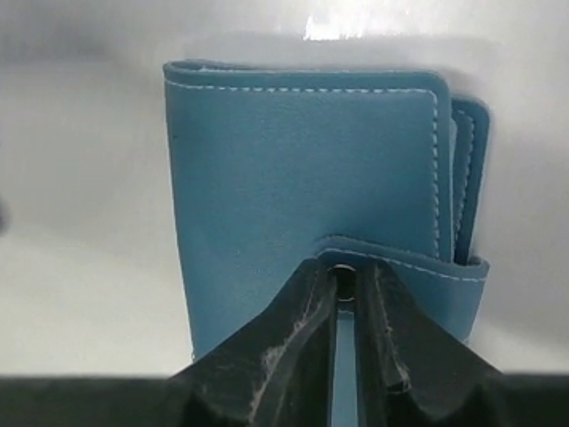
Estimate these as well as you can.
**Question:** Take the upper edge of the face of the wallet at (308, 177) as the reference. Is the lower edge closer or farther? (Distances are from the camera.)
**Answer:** farther

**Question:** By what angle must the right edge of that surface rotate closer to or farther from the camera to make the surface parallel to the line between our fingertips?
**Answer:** turn it 19° farther from the camera

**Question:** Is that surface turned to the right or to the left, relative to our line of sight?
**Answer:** to the left

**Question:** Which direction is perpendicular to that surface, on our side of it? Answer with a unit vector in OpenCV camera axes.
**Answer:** [-0.42, 0.42, -0.80]

